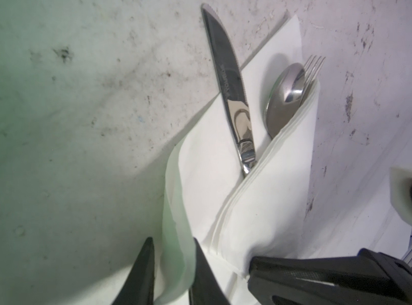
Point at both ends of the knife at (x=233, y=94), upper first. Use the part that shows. (x=208, y=0) and (x=253, y=174)
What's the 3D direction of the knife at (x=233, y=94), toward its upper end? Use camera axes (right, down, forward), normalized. (-0.30, -0.89, -0.35)
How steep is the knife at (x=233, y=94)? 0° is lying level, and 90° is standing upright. 1 degree
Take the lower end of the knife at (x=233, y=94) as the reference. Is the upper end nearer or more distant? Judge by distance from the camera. nearer
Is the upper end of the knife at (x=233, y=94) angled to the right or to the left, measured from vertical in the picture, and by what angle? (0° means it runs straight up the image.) 14 degrees left
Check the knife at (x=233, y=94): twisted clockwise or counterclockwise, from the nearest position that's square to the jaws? CCW
